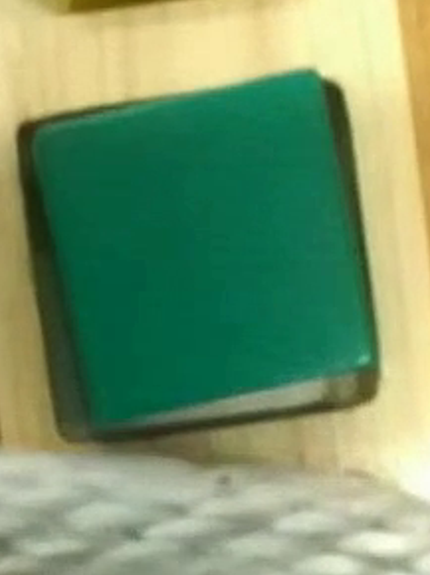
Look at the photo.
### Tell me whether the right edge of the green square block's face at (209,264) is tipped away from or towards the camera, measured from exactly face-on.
away

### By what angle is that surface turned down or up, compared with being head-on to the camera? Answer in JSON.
{"direction": "up", "degrees": 9}

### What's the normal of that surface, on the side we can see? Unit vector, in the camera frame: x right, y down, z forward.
(0.16, -0.13, -0.98)

